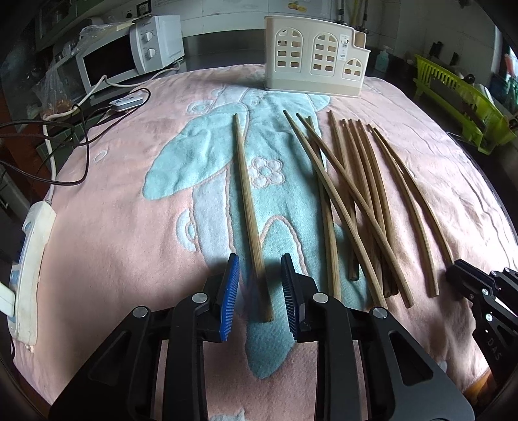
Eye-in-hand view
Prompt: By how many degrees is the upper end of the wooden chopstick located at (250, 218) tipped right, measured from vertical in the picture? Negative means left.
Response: -9

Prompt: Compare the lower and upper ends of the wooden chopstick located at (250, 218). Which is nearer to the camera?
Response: Lower

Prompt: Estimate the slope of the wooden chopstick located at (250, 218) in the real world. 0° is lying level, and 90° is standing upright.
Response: 1°

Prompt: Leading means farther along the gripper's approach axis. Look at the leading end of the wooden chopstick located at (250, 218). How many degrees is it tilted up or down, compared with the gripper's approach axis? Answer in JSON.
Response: {"direction": "up", "degrees": 39}

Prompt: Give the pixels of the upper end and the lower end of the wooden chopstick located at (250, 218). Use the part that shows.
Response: (235, 114) and (268, 321)

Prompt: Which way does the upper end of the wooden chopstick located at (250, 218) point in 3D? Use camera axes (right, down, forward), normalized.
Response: x=-0.16, y=-0.81, z=0.57

